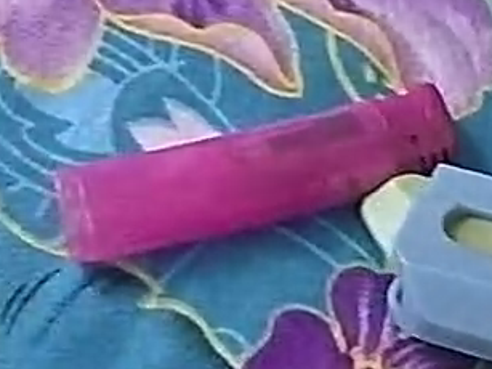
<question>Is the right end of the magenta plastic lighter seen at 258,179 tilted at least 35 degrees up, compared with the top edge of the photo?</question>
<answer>no</answer>
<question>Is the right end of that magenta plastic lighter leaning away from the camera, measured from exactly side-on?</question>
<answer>yes</answer>
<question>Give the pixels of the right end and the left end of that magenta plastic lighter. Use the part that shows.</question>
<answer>453,121 and 60,227</answer>
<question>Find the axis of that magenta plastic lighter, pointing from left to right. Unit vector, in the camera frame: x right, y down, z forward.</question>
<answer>[0.96, -0.26, 0.13]</answer>
